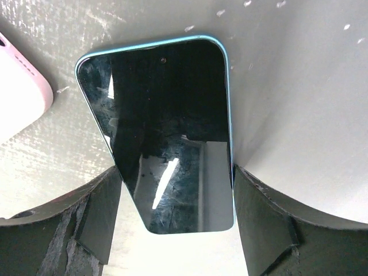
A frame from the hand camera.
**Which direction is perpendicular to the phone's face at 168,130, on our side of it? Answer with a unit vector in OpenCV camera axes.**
(0.01, 0.58, -0.82)

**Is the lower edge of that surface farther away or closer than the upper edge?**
Farther away

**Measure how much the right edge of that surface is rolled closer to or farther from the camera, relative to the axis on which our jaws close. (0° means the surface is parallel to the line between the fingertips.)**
0°

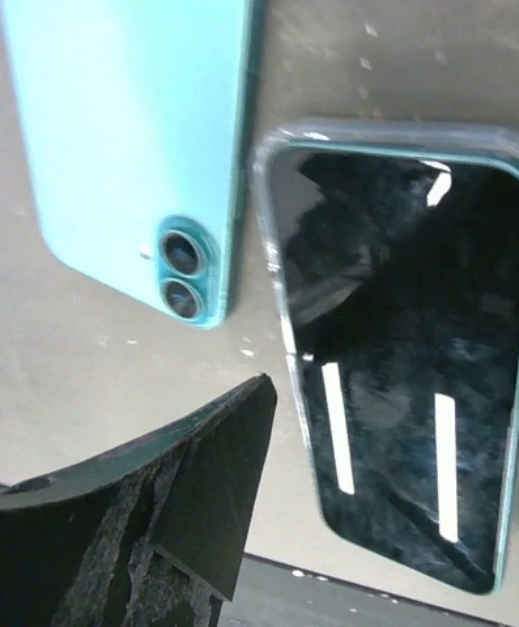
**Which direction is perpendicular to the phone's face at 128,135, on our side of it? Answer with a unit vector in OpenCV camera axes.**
(-0.53, 0.50, -0.69)

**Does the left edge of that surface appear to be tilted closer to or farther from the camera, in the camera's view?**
Farther

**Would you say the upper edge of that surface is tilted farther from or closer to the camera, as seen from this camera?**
Closer

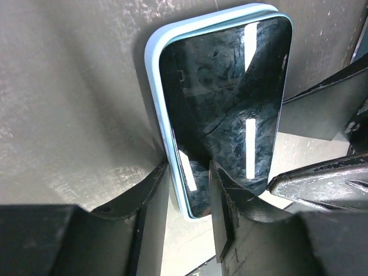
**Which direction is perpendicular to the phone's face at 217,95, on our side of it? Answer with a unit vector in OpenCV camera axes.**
(0.29, 0.57, -0.77)

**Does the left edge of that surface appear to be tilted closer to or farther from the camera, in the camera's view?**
Closer

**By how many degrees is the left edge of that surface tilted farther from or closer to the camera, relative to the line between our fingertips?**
Closer by 18°

